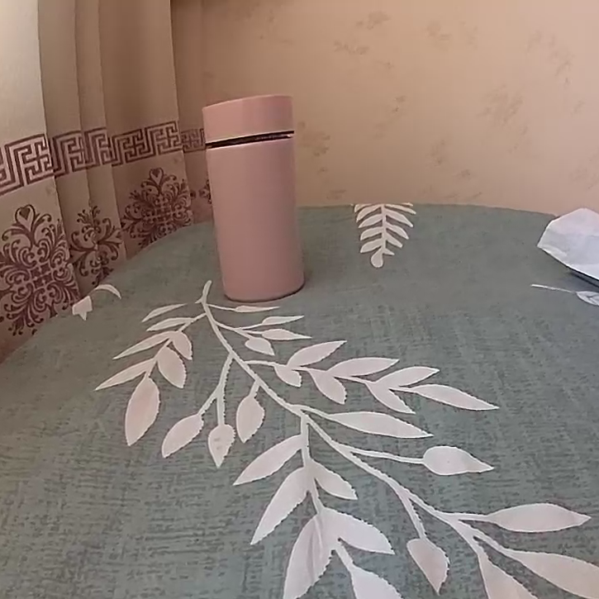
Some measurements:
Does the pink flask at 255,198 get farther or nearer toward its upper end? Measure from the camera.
nearer
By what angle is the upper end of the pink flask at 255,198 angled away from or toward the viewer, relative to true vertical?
toward by 2 degrees
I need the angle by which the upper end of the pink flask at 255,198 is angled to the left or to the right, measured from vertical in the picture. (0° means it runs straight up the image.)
left by 5 degrees
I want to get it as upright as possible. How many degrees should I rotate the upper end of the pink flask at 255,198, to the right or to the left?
turn it right by 1 degree
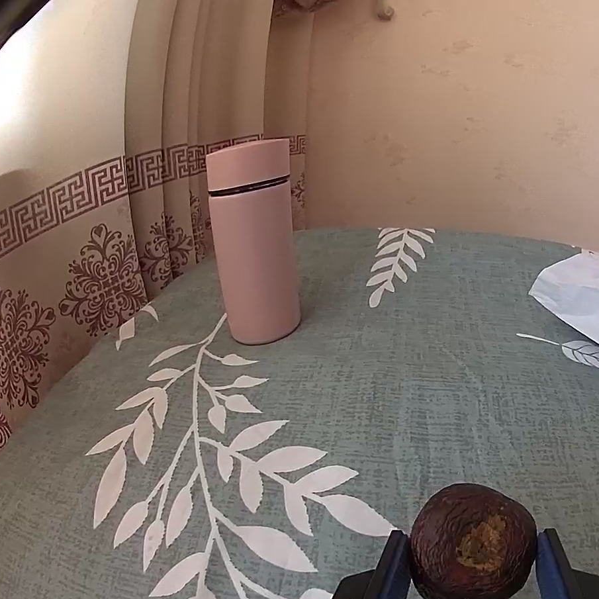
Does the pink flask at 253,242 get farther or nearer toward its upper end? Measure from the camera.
nearer
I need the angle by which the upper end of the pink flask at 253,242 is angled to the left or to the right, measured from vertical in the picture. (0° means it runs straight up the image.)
left by 7 degrees
